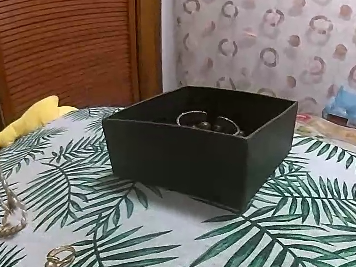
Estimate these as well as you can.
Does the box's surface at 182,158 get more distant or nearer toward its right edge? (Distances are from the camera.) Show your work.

Normal (right, down, forward): (-0.56, 0.34, -0.75)
Result: nearer

